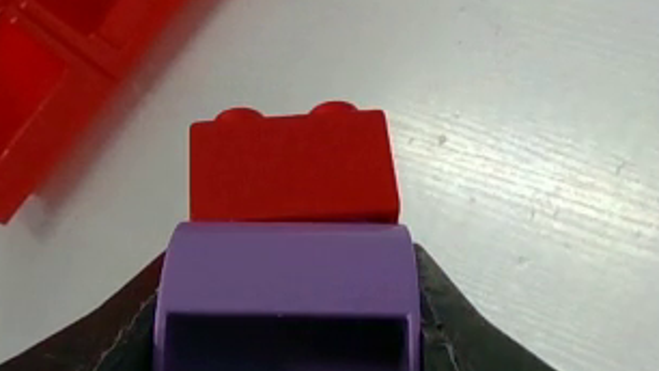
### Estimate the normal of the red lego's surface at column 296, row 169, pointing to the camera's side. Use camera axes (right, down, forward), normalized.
[-0.01, -0.52, -0.85]

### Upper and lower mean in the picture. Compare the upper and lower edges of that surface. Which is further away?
the upper edge

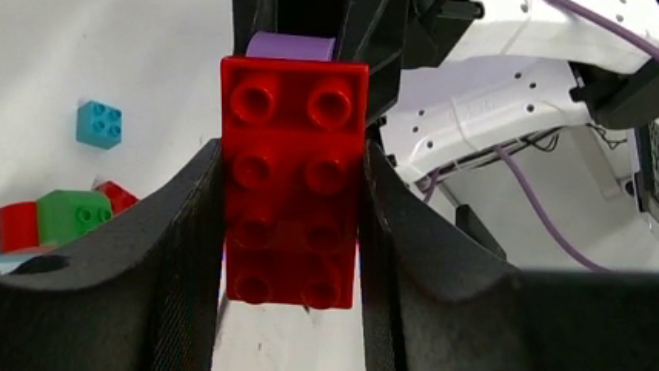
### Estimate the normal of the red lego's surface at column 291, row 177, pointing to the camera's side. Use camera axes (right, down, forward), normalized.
[-0.01, 0.43, -0.90]

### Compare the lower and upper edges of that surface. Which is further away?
the lower edge

